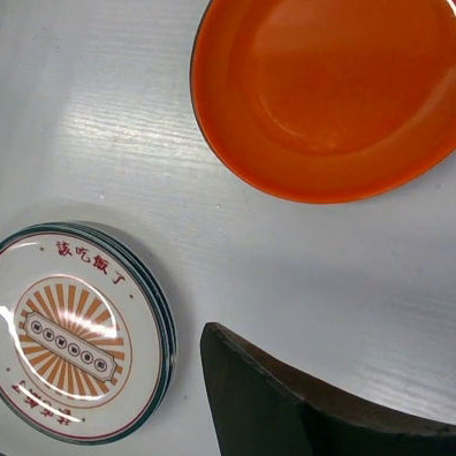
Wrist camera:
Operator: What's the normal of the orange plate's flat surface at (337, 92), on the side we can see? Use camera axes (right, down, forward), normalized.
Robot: x=-0.21, y=0.09, z=-0.97
